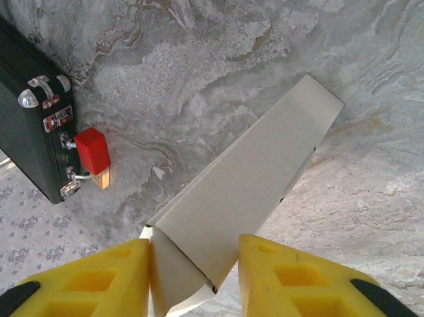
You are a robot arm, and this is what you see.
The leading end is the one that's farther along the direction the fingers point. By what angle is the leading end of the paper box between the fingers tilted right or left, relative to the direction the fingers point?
41° right.

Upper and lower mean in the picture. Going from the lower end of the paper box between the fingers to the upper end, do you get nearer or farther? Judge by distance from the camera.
Farther.

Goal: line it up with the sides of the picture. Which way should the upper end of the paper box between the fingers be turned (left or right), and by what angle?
Turn it 40° left.

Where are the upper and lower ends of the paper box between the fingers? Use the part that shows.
326,87 and 145,304

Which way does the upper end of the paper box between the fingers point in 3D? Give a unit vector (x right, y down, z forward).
x=0.59, y=-0.58, z=0.56

